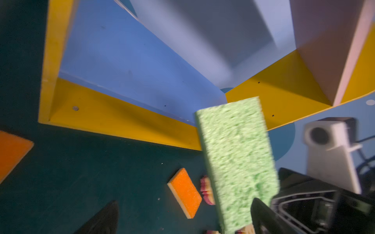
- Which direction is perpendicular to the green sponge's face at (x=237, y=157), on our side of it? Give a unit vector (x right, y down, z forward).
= (0.24, -0.16, -0.96)
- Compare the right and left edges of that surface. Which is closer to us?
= left
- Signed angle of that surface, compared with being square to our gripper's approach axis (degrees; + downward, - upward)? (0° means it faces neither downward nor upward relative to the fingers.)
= -31
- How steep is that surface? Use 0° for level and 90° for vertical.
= 40 degrees
